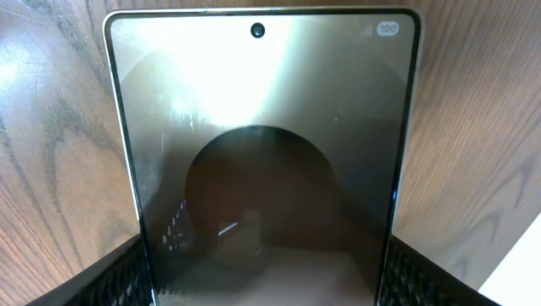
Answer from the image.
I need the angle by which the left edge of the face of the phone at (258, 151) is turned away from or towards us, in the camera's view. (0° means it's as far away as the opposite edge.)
3 degrees away

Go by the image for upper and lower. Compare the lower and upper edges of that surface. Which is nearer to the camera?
upper

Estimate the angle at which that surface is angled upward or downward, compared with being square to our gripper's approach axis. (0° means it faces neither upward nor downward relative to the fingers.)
8 degrees up

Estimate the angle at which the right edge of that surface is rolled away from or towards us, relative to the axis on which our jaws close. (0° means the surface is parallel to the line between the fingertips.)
0 degrees

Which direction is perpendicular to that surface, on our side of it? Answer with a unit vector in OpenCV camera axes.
(0.00, 0.31, -0.95)

